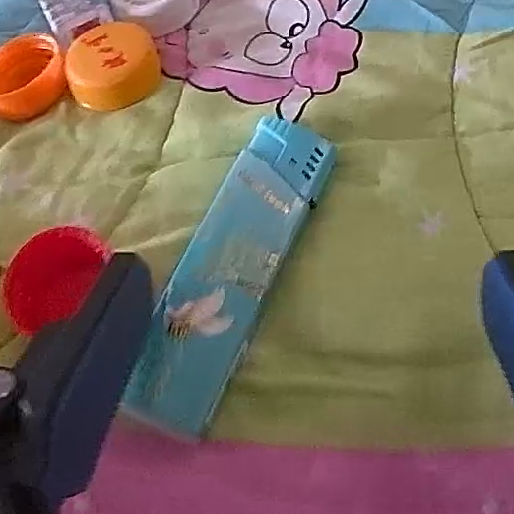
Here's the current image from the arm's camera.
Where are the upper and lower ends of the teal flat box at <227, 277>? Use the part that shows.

<298, 123> and <158, 431>

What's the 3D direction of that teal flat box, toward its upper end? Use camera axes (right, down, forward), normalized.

x=0.37, y=-0.86, z=0.36

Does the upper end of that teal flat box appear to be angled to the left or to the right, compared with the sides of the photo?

Right.

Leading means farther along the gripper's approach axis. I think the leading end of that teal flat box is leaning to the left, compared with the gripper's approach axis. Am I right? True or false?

False.

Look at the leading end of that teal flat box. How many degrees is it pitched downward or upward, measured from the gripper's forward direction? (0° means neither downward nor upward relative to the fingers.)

36 degrees up.

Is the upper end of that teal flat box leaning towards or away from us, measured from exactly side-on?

Away.

